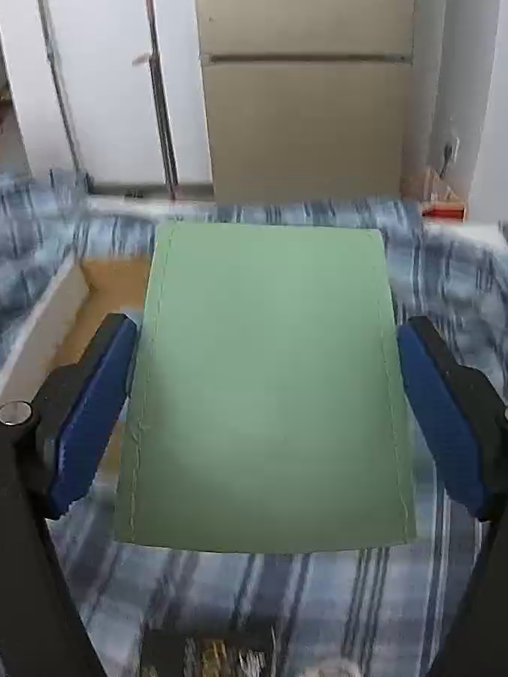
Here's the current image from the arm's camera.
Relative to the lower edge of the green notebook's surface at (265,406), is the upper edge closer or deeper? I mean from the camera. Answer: deeper
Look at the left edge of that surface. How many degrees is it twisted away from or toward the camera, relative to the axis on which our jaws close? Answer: 3 degrees toward
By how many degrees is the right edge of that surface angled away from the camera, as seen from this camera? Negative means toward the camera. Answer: 3
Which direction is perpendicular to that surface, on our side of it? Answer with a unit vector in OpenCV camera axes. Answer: (0.03, -0.42, -0.91)
